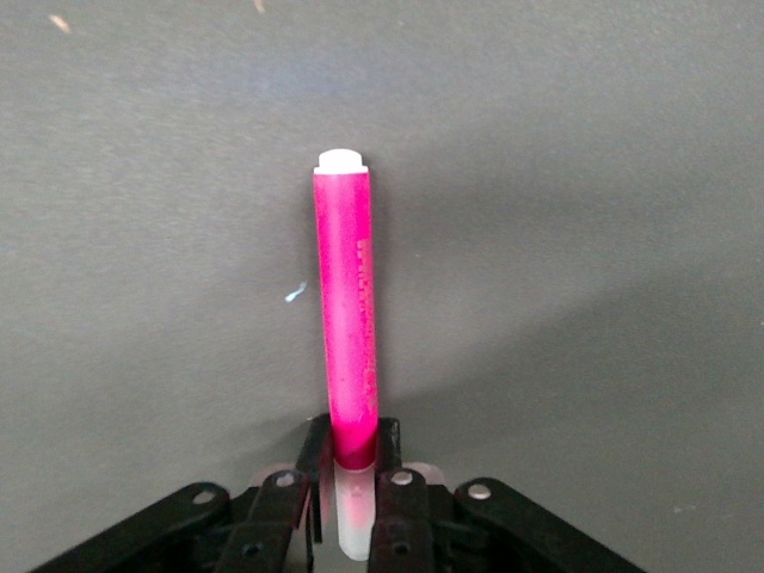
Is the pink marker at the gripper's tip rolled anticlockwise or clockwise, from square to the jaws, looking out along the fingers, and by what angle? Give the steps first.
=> Ends: lower (x=360, y=559); upper (x=340, y=149)
Axis, upper to lower (right, down, forward): x=0.03, y=0.97, z=0.25
Fingers: x=0.01, y=-0.08, z=1.00
Result: 0°
